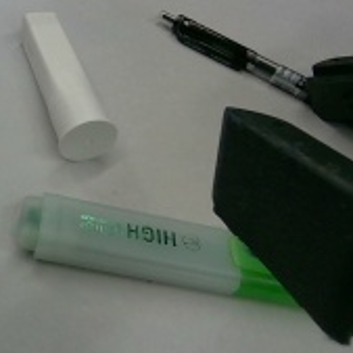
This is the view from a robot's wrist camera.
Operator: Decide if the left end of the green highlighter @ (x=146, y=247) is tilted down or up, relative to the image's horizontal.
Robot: up
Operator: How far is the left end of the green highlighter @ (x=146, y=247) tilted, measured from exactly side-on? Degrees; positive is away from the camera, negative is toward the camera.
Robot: -17
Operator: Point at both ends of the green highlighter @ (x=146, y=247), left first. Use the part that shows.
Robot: (x=20, y=219) and (x=297, y=280)
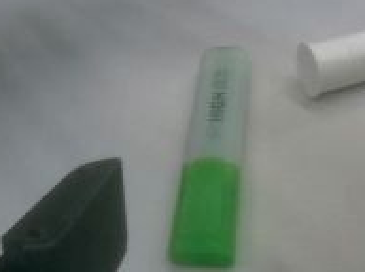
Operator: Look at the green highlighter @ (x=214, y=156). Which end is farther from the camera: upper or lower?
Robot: upper
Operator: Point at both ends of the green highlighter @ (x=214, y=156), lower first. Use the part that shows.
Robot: (x=202, y=267) and (x=226, y=46)
